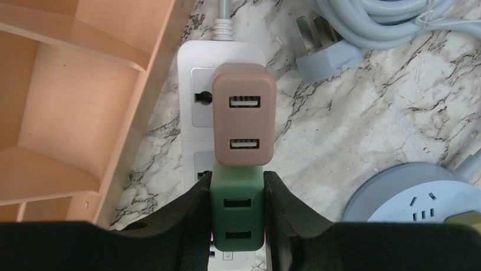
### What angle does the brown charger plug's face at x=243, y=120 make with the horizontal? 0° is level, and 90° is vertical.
1 degree

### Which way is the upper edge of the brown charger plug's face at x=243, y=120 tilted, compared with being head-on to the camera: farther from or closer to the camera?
closer

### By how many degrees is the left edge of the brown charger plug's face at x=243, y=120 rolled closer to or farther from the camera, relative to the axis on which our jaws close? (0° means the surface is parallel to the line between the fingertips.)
closer by 3 degrees

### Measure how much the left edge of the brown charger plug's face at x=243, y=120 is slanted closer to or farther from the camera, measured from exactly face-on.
closer by 2 degrees

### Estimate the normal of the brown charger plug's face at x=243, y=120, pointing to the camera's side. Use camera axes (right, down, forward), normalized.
[0.02, 0.31, -0.95]

